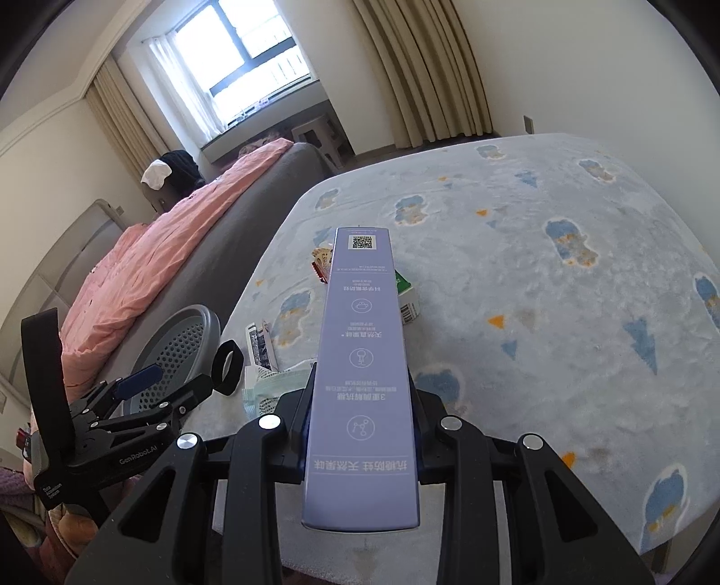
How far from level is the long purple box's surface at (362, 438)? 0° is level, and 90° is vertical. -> 22 deg
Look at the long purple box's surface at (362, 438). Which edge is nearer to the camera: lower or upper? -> Lower
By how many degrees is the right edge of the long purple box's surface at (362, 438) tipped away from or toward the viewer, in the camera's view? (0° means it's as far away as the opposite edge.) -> Away by 1 deg
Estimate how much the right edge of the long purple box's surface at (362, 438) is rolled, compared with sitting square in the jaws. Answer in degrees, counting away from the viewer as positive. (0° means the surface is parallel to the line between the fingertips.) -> 0
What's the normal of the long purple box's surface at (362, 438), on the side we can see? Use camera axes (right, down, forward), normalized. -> (0.00, -0.76, -0.65)
